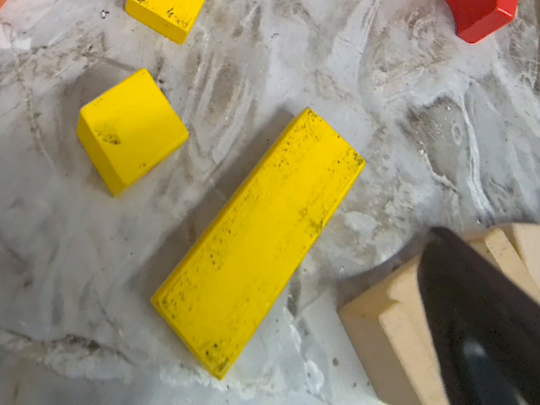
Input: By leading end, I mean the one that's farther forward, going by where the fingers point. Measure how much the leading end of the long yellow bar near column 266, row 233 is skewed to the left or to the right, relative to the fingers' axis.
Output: 45° right.
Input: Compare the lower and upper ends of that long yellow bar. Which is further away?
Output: Upper.
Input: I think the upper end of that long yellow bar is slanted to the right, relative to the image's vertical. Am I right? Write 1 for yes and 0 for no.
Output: 1
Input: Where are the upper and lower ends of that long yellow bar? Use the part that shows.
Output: column 337, row 131 and column 187, row 347
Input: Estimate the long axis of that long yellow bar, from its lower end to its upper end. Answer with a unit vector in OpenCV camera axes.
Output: [0.60, -0.73, 0.33]
